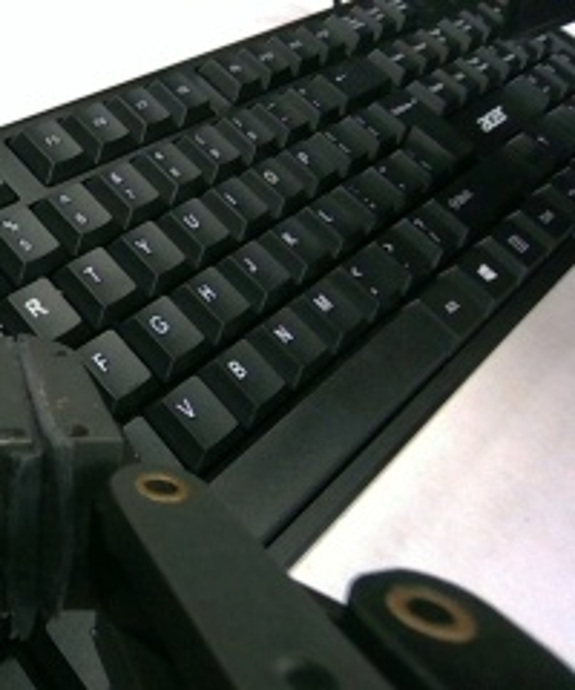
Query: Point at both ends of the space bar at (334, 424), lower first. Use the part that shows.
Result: (239, 520) and (439, 317)
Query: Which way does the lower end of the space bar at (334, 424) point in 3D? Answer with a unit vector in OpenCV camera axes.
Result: (-0.49, 0.46, -0.74)
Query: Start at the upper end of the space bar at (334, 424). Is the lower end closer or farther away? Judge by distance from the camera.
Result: closer
